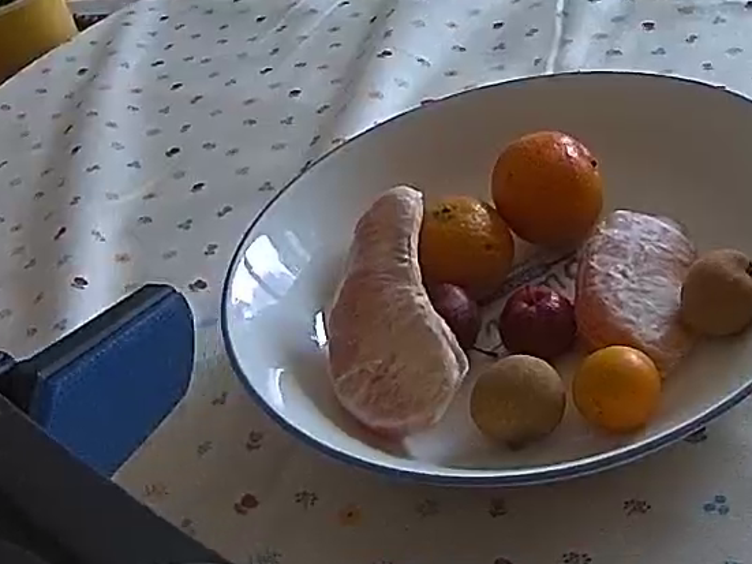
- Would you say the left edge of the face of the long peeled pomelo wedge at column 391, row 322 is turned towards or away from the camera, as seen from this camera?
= Away
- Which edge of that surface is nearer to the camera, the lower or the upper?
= Lower
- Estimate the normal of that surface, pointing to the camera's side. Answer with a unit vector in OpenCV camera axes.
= x=-0.53, y=-0.47, z=-0.71
